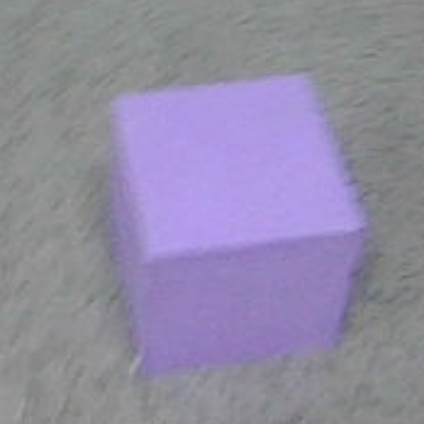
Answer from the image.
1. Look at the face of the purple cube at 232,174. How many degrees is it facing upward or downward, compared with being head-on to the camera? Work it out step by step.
Normal (right, down, forward): [0.05, -0.63, -0.77]
Result: 41 degrees up
